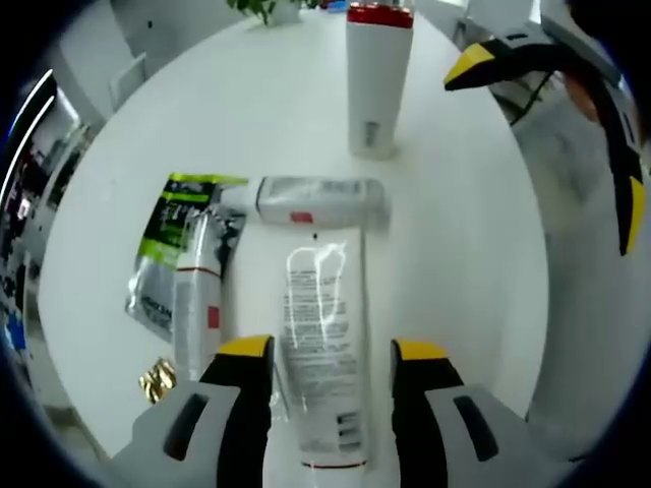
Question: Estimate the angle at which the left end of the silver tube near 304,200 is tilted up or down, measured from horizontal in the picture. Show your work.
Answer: Ends: left 219,200; right 390,206
Result: 2 deg up

